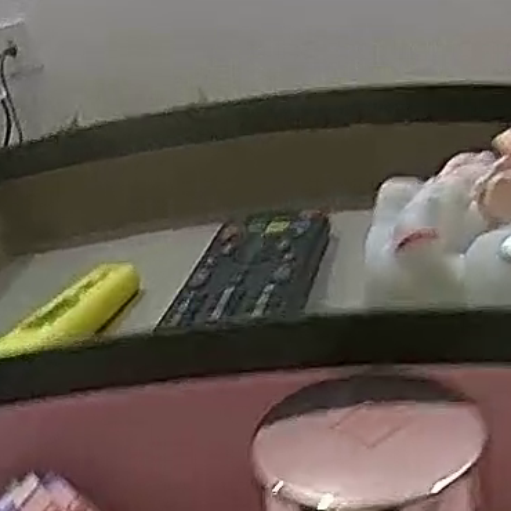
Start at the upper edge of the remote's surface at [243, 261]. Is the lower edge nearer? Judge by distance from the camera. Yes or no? yes
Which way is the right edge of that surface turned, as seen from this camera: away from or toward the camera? toward
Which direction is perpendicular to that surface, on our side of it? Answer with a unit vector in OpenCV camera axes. [-0.17, -0.93, -0.33]
